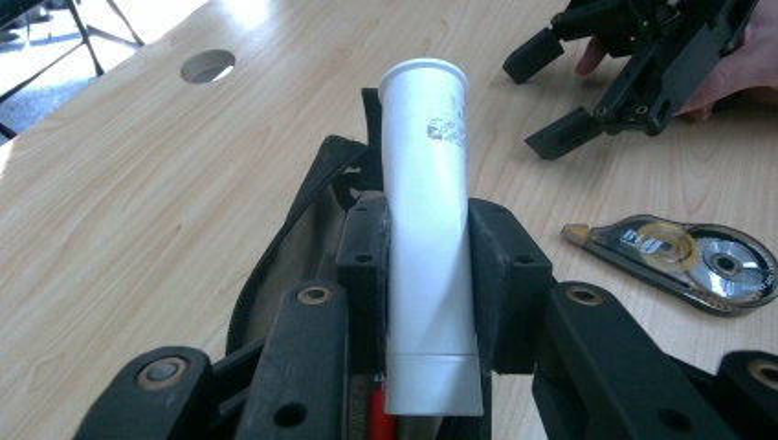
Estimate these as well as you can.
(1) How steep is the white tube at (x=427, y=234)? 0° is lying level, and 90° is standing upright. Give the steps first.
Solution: Ends: lower (x=431, y=416); upper (x=424, y=58)
Axis, upper to lower (right, down, forward): x=-0.01, y=0.95, z=-0.32
Up: x=-0.07, y=-0.55, z=-0.83
Result: 15 deg.
